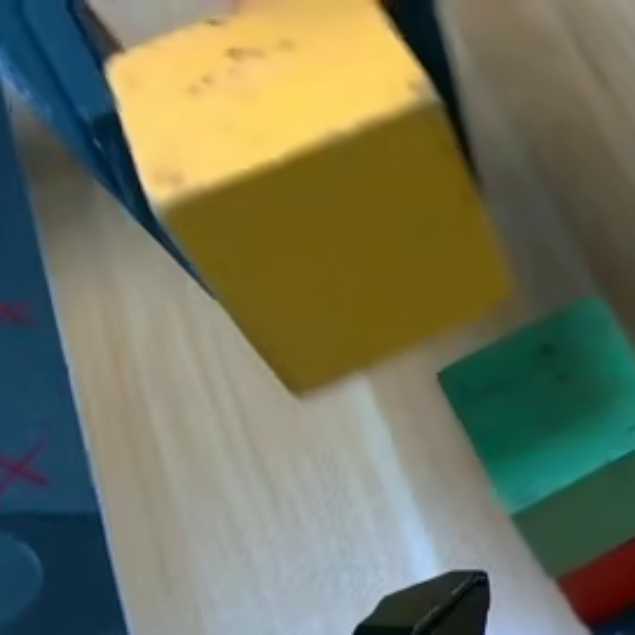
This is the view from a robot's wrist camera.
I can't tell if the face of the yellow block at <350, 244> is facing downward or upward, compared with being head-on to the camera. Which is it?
down
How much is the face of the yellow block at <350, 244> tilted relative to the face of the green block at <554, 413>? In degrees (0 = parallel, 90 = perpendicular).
77 deg
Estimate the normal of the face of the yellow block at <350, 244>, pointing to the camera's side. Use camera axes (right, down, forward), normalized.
x=0.14, y=0.53, z=-0.84
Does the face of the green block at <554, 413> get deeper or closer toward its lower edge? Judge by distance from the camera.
closer
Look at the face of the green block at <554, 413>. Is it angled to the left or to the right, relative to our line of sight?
left
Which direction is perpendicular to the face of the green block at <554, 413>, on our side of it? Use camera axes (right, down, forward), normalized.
x=-0.39, y=-0.58, z=-0.71
